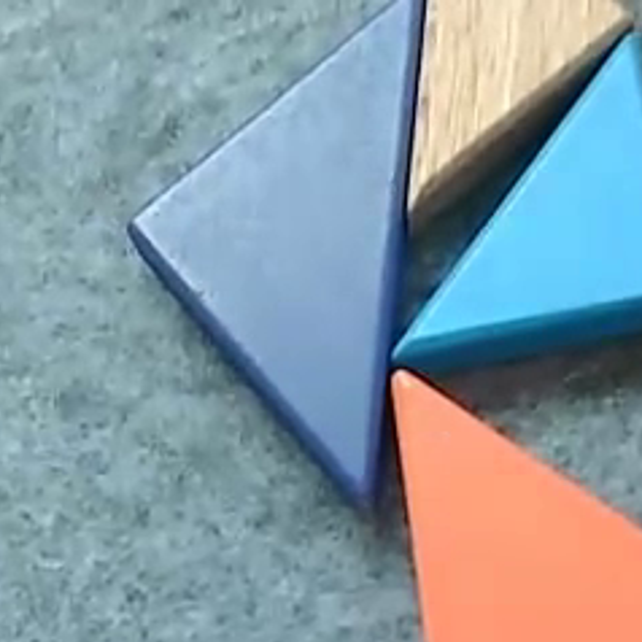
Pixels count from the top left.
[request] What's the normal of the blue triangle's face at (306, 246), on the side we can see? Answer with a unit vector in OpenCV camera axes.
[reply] x=-0.17, y=-0.39, z=-0.91
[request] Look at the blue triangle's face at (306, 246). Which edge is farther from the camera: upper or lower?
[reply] upper
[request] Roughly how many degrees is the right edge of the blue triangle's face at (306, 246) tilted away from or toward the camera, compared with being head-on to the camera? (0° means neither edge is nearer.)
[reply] 11° toward
